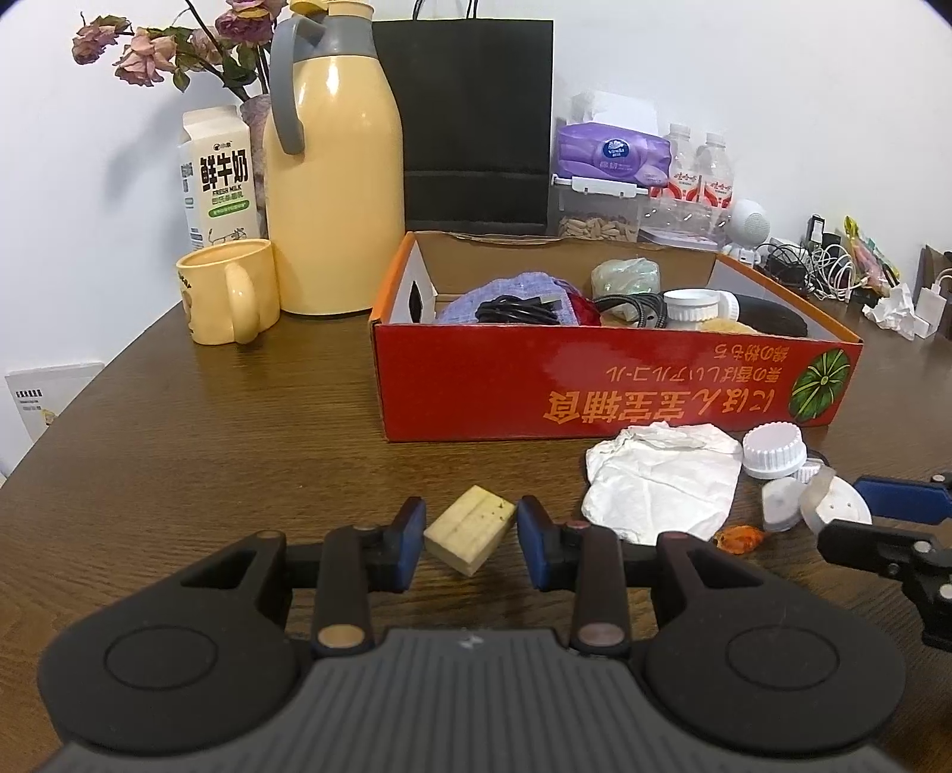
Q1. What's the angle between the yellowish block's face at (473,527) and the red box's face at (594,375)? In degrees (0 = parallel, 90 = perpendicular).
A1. 89 degrees.

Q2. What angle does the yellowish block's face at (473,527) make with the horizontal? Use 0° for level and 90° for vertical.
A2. 5 degrees.

